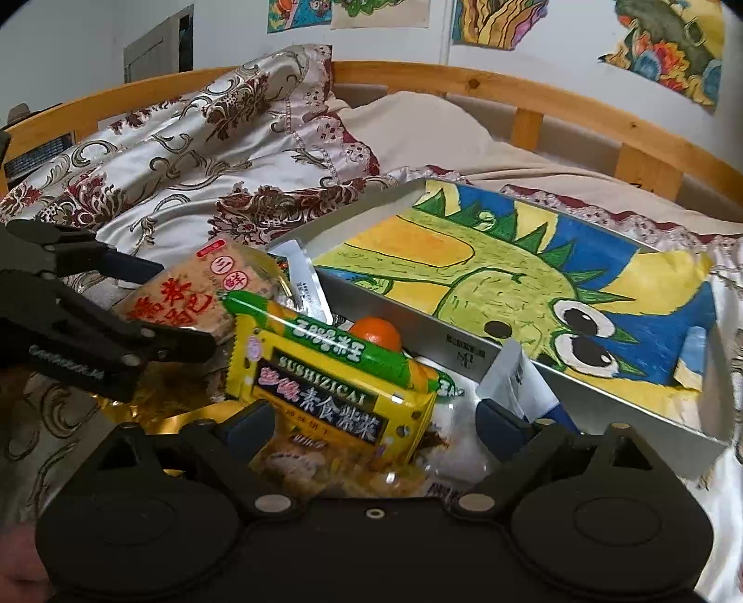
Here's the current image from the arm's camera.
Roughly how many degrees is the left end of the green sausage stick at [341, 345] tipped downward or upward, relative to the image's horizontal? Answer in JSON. {"direction": "up", "degrees": 23}
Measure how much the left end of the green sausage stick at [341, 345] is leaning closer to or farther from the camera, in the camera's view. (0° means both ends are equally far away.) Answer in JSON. {"direction": "farther", "degrees": 11}
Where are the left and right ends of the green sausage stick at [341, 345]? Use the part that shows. [224, 293] and [460, 394]
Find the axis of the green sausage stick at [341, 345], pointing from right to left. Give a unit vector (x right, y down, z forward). x=-0.92, y=-0.37, z=0.14
